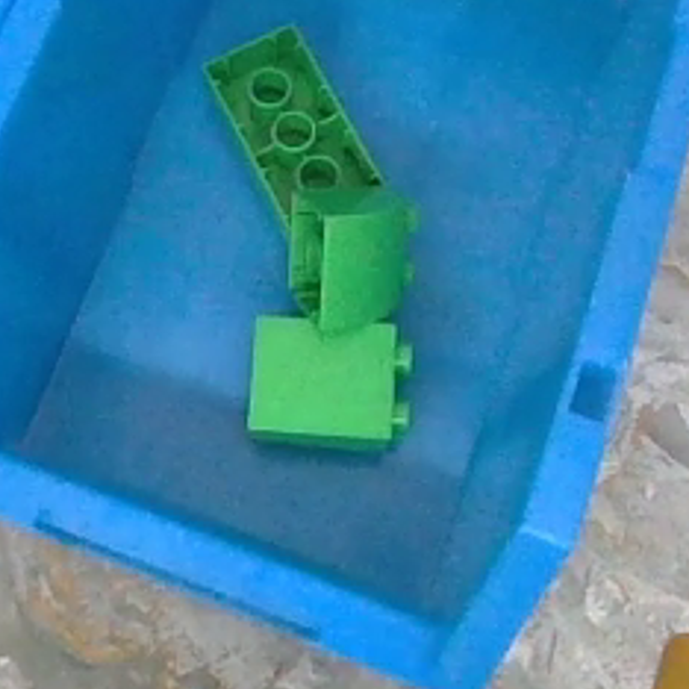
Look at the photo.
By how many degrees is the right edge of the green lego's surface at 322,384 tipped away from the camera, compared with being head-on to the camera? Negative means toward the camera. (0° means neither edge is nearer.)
1
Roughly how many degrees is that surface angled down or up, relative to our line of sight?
10 deg up.
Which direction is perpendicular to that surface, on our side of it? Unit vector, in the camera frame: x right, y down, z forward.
[0.04, -0.21, -0.98]
